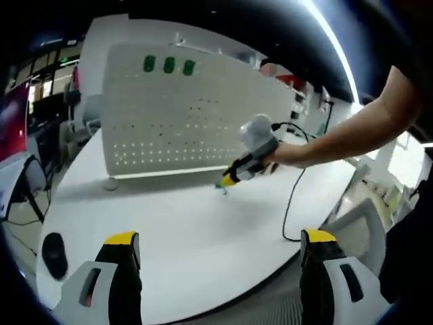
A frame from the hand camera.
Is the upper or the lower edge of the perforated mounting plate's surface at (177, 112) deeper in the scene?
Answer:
lower
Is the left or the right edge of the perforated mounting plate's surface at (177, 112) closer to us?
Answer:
left
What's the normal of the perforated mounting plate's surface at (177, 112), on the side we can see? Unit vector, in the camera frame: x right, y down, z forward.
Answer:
x=0.47, y=0.46, z=-0.75
